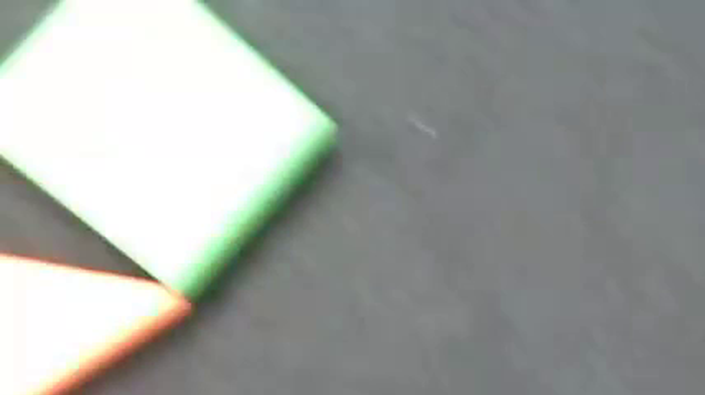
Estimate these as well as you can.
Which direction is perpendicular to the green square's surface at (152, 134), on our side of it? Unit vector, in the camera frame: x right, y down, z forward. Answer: [0.04, -0.22, -0.97]
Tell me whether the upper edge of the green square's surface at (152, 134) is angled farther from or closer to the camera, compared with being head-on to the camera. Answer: Farther
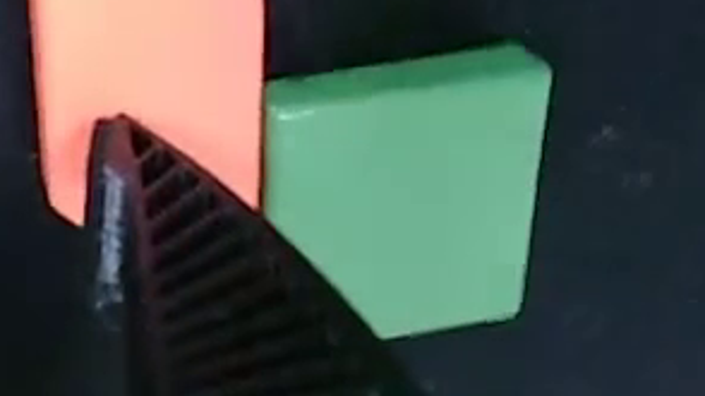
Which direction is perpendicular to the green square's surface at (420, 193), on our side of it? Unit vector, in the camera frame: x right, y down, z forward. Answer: [0.40, 0.48, -0.78]
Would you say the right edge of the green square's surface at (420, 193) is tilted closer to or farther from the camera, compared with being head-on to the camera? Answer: Farther
